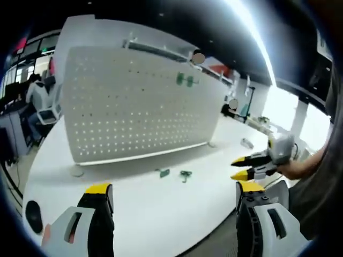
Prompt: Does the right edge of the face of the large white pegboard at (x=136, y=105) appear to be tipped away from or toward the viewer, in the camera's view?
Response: Away from the viewer.

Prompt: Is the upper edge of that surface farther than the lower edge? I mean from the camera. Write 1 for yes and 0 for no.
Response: 0

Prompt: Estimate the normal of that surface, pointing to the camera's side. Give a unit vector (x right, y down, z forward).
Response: x=0.55, y=0.42, z=-0.72

